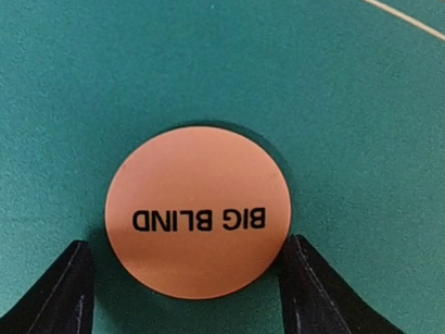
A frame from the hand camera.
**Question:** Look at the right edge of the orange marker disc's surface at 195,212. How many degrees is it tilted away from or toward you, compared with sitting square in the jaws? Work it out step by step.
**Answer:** Normal (right, down, forward): x=0.11, y=0.20, z=-0.97
Line between the fingertips: x=0.99, y=-0.02, z=0.10
Result: 1° away

